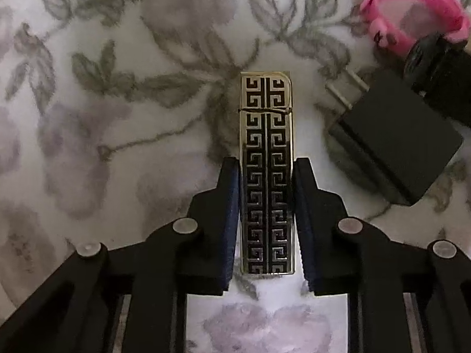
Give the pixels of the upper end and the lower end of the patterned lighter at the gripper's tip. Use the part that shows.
<263, 72> and <269, 274>

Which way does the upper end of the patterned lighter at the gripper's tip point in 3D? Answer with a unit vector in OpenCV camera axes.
[-0.01, -1.00, 0.00]

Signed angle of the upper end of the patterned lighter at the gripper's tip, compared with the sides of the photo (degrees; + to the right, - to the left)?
-2

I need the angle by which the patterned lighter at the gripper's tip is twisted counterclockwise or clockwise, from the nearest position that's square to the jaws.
Counterclockwise by 2°

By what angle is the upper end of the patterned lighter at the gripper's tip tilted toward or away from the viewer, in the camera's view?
Away from the viewer by 1°

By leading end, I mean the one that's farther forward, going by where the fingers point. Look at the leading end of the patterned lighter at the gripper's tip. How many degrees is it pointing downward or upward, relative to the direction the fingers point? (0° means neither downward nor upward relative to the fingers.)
Upward by 58°

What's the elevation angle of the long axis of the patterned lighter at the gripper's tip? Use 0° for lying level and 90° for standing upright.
2°

